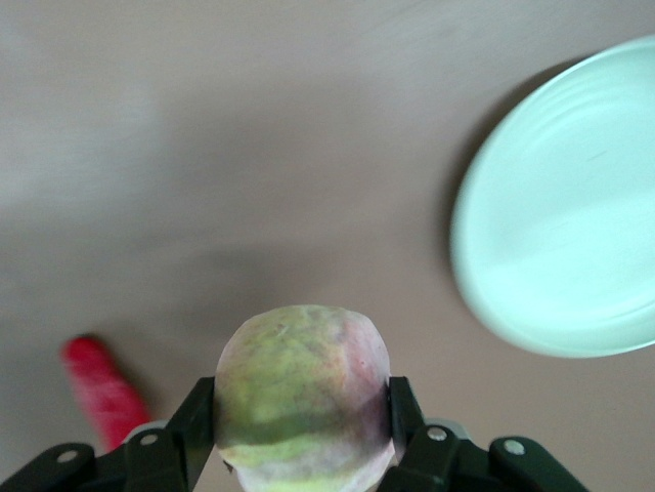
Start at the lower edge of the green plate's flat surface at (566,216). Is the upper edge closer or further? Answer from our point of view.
closer
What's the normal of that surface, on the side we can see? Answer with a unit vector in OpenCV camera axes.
(-0.01, 0.36, -0.93)
